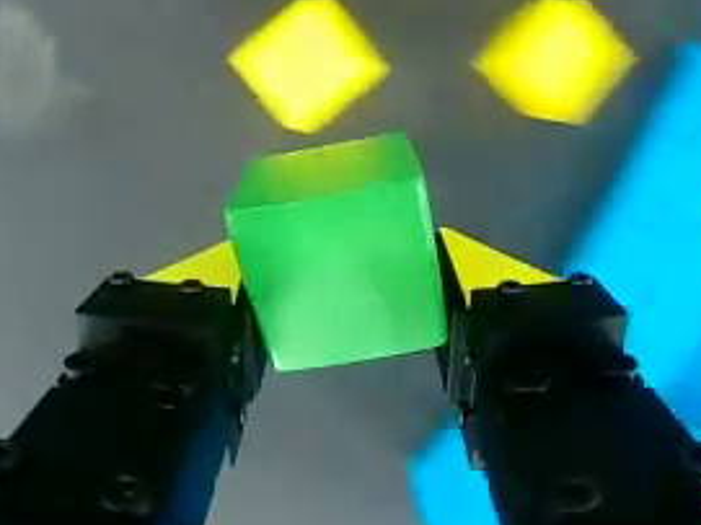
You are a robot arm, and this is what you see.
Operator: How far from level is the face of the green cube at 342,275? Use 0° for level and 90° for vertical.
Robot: 4°.
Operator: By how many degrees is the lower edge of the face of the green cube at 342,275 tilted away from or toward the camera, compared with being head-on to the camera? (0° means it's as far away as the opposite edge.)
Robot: Away by 25°.
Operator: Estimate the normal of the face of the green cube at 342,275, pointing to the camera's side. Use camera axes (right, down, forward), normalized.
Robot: (0.01, 0.40, -0.91)
